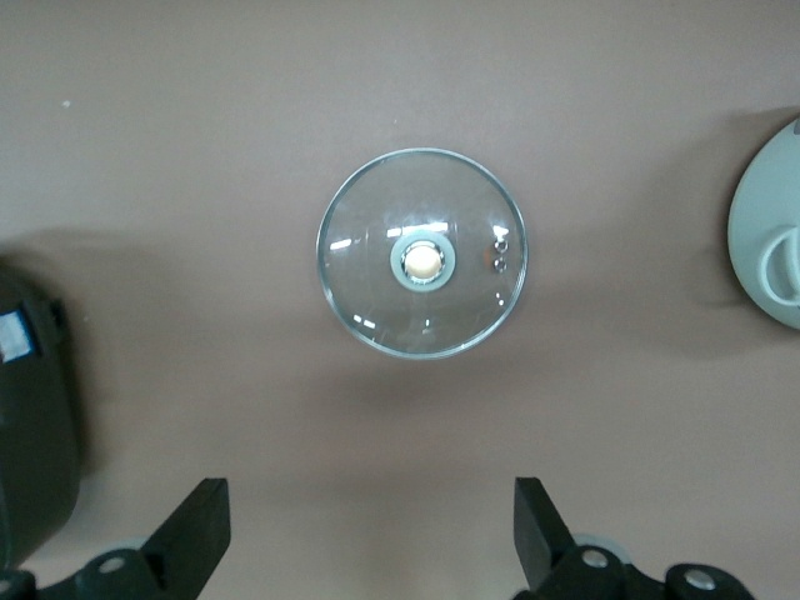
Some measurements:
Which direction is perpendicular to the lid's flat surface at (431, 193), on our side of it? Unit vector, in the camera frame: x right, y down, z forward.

(-0.04, 0.19, -0.98)

